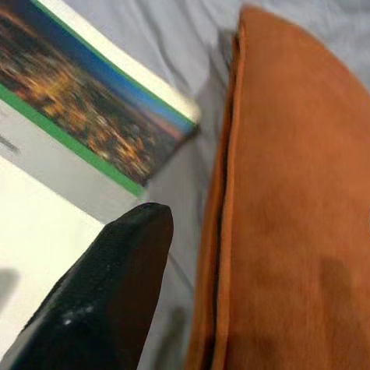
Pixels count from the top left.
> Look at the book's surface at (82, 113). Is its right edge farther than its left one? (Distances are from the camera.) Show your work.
Normal (right, down, forward): (0.38, -0.30, -0.87)
Result: yes
